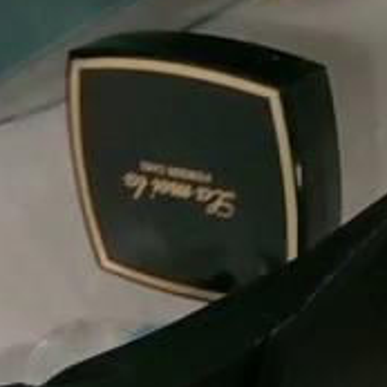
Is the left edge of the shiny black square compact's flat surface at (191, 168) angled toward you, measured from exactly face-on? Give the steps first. Normal (right, down, forward): [-0.60, 0.36, -0.71]
Result: no
